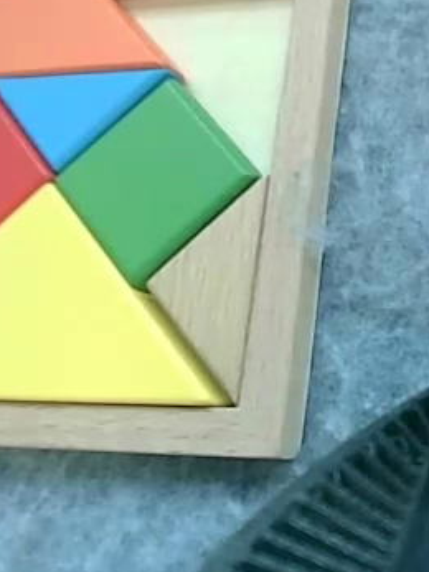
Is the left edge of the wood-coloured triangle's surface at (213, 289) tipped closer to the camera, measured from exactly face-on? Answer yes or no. No.
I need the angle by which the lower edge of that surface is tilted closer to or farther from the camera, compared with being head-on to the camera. 15° closer to the camera.
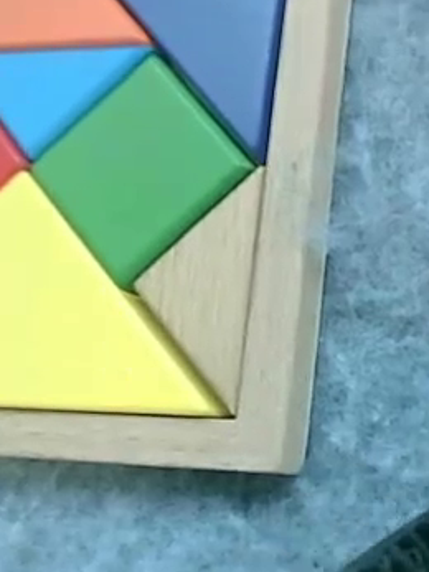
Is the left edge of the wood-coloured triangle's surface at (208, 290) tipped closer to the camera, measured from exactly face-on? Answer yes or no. No.
